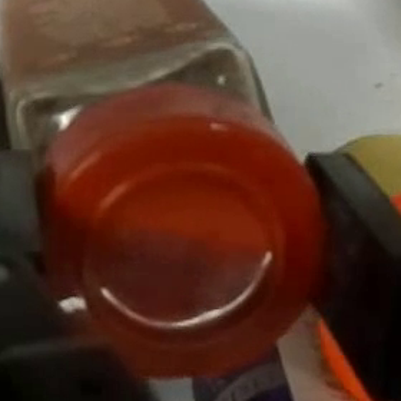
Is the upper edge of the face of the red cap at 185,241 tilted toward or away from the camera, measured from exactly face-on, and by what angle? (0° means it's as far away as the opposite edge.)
Toward by 22°
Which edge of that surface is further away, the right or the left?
Right
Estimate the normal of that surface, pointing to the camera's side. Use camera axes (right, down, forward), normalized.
x=0.19, y=0.33, z=-0.93
